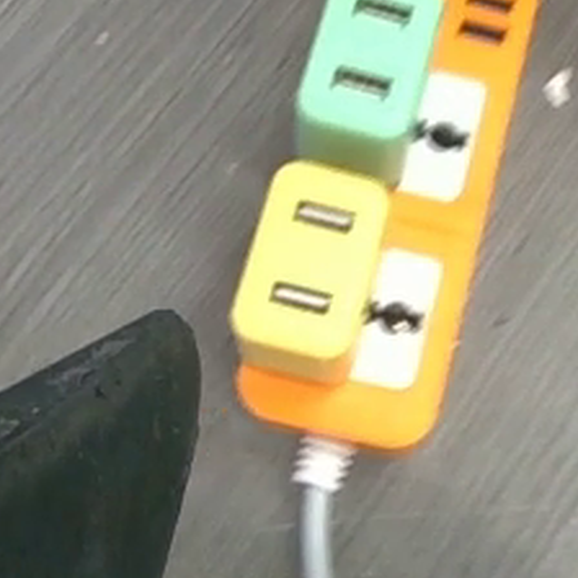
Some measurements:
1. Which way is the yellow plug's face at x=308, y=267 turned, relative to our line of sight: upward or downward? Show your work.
Normal (right, down, forward): [-0.04, -0.18, -0.98]
Result: up
